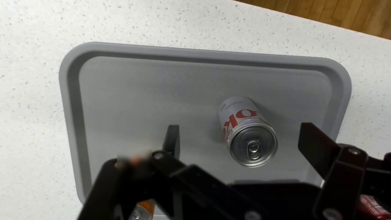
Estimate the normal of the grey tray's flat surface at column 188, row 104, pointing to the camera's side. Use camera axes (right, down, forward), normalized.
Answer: x=0.02, y=0.38, z=-0.93
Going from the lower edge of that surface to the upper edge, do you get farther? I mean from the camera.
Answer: no
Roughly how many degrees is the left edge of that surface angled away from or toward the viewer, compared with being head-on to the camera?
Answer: 0 deg
